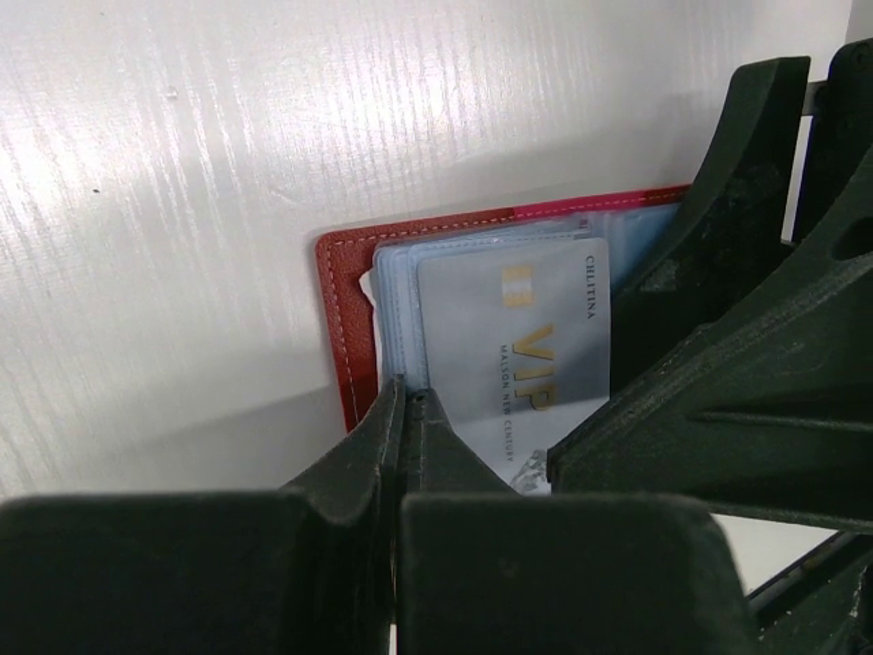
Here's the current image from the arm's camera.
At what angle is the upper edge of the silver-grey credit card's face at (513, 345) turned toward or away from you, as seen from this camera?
Toward by 17°.
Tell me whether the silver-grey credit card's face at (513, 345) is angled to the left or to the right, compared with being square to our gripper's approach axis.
Right.
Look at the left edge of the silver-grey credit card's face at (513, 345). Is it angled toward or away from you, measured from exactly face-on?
Toward.
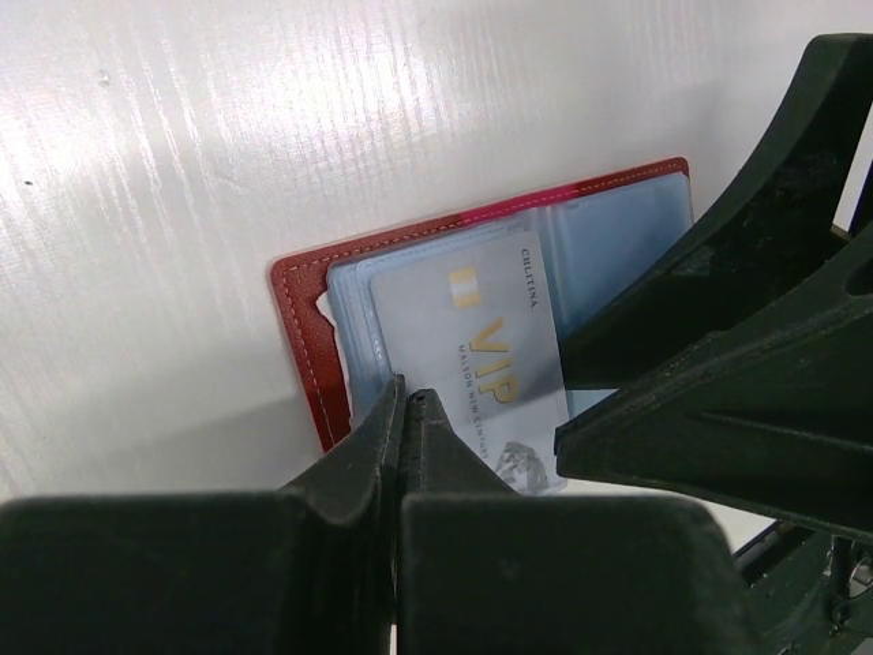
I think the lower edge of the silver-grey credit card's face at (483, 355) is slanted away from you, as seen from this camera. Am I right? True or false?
True.
